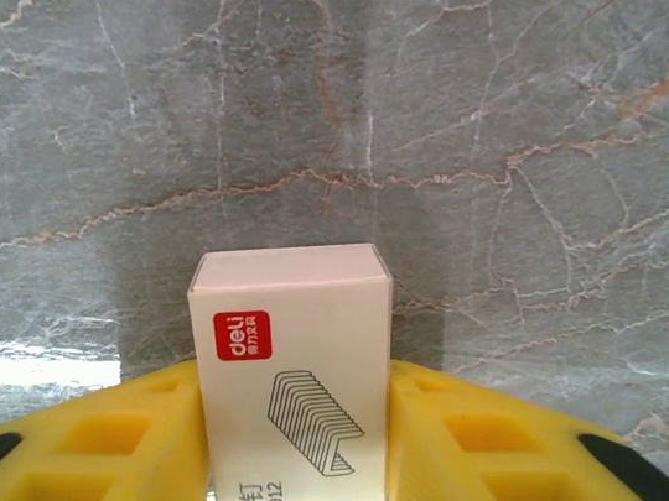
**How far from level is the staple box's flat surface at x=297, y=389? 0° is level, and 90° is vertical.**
3 degrees

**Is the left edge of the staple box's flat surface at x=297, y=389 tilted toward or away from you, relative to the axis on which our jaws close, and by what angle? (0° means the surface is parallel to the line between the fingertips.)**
toward by 2 degrees

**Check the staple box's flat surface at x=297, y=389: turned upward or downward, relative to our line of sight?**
down

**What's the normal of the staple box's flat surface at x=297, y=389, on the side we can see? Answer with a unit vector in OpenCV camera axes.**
x=0.11, y=0.34, z=-0.93

